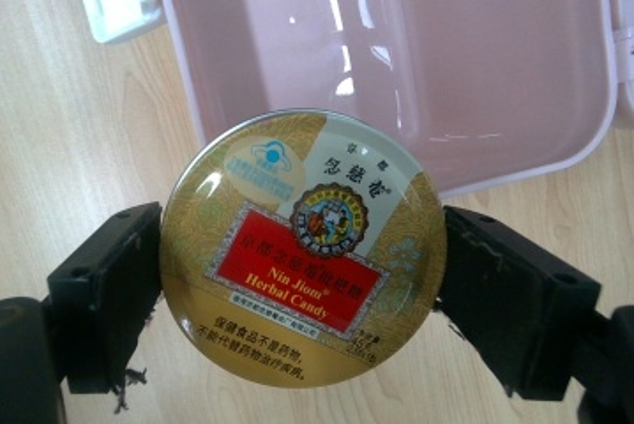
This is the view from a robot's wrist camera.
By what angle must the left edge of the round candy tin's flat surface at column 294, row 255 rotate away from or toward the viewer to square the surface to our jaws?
Turn it 1° toward the viewer.
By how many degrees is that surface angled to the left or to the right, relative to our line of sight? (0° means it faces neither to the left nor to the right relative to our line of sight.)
5° right.
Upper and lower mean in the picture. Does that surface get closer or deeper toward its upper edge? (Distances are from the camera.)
Closer.
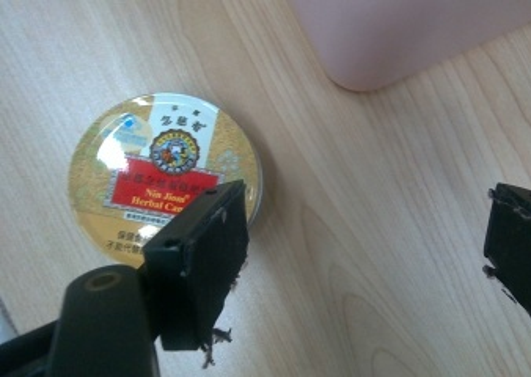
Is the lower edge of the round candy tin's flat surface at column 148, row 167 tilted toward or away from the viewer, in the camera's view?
Toward.
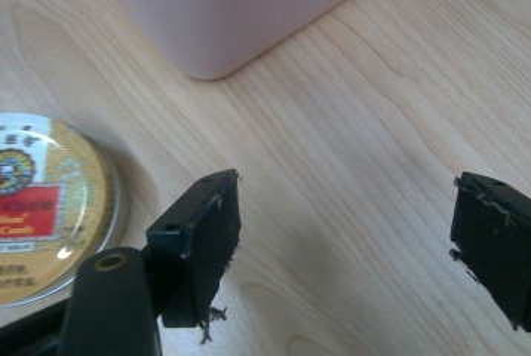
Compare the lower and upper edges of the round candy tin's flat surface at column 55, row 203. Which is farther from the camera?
Upper.
